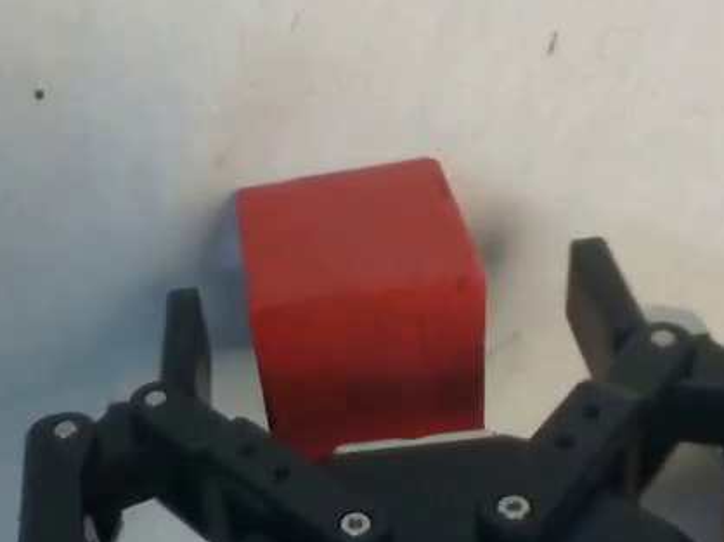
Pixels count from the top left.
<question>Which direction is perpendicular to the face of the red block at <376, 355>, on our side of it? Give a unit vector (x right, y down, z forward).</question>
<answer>(0.15, 0.51, -0.85)</answer>
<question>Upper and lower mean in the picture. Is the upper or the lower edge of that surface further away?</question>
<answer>Lower.</answer>
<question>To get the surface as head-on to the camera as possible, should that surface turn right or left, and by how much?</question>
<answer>Turn it 11 degrees left.</answer>
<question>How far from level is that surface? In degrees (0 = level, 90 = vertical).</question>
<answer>2 degrees.</answer>
